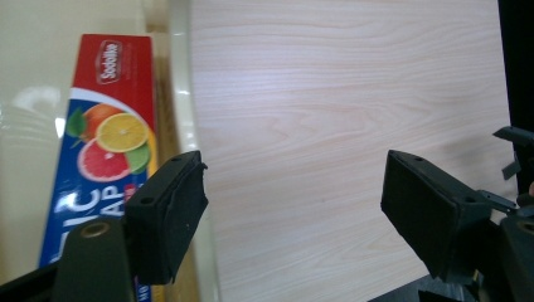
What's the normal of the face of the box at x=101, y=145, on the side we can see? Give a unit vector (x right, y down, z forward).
(0.19, -0.38, -0.90)
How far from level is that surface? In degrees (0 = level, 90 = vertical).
25°
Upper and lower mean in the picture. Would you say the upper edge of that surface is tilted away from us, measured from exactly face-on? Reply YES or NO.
YES
